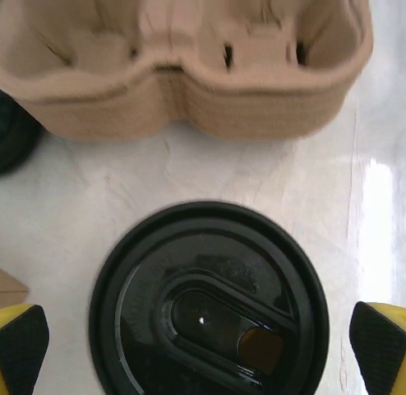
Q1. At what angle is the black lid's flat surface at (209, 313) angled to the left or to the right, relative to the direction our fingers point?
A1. 4 degrees left

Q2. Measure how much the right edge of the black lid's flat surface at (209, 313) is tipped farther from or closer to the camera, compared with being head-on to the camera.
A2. 1 degree closer

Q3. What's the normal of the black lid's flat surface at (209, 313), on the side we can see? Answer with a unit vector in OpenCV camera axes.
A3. x=-0.03, y=-0.23, z=-0.97

